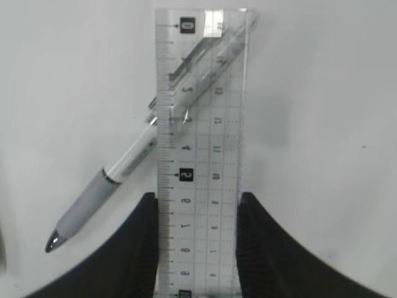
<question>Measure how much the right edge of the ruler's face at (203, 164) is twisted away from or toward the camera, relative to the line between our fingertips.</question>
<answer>Away from the camera by 2°.</answer>
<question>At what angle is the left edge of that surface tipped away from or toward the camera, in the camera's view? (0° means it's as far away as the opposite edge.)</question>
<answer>Toward the camera by 4°.</answer>
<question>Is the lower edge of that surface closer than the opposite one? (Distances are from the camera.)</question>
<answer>Nope.</answer>
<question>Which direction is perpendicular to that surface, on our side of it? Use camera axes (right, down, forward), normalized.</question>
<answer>x=0.05, y=0.28, z=-0.96</answer>
